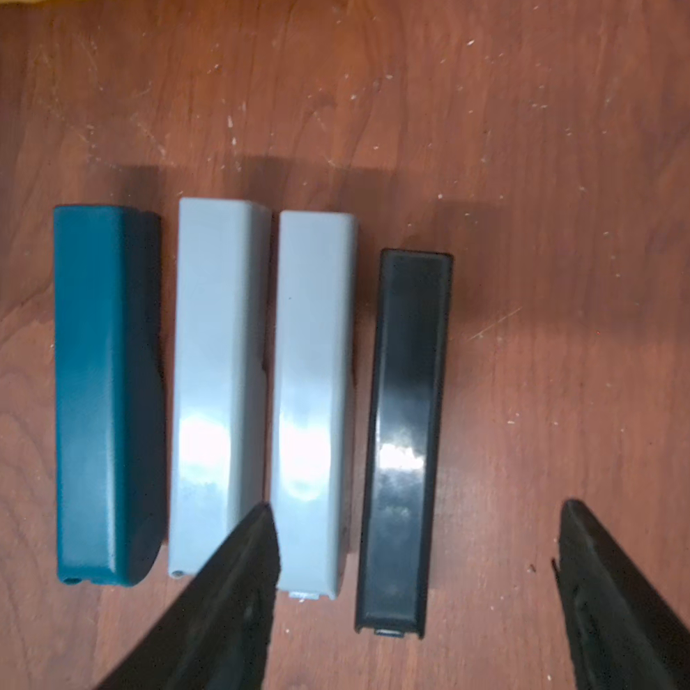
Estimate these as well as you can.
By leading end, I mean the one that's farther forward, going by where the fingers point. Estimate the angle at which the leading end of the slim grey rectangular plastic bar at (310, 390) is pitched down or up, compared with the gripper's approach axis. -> up by 66°
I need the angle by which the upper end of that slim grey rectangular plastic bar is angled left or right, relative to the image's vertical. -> right by 2°
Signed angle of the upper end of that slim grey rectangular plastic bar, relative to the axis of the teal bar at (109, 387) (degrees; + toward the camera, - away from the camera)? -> 3
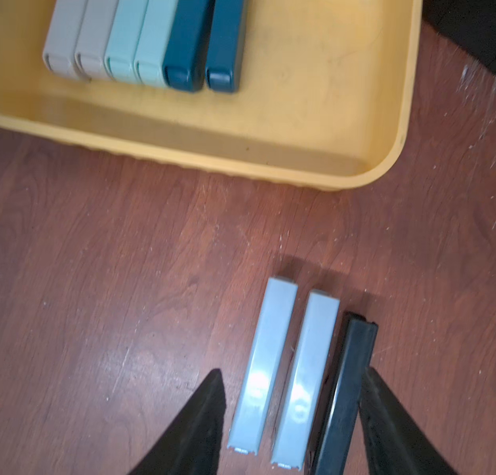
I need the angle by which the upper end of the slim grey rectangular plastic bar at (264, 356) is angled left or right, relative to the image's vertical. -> right by 12°
